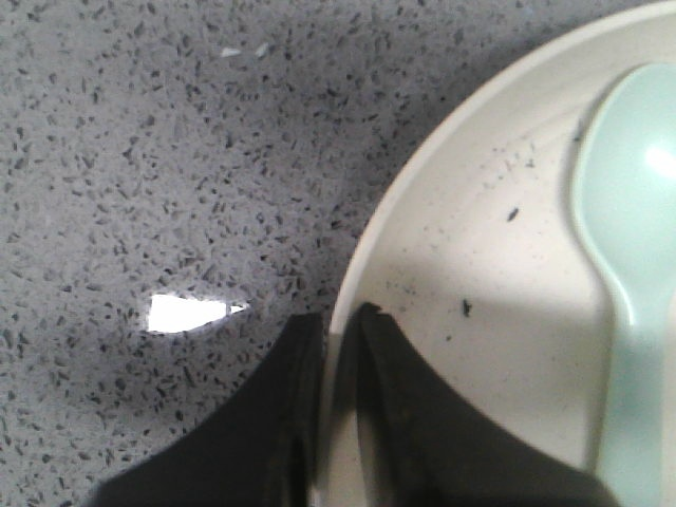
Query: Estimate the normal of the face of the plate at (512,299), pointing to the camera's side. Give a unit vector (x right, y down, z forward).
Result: [0.03, 0.10, -0.99]
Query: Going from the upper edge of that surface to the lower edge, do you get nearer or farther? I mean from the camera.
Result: farther
